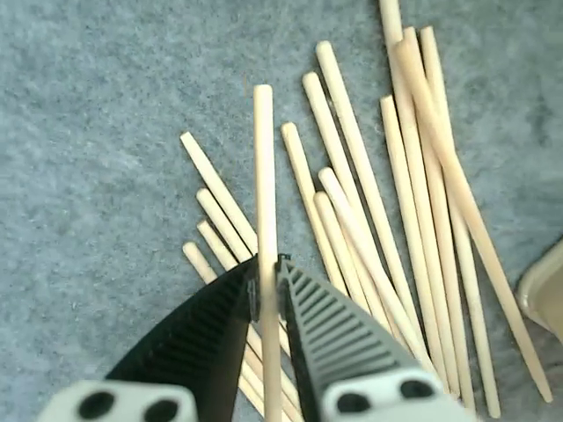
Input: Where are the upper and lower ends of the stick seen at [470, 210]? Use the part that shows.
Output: [400, 42] and [547, 402]
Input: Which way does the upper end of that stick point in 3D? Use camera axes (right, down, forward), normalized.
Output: (-0.50, -0.80, -0.34)
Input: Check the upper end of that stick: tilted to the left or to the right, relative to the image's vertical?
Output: To the left.
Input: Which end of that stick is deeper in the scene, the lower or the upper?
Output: The lower end.
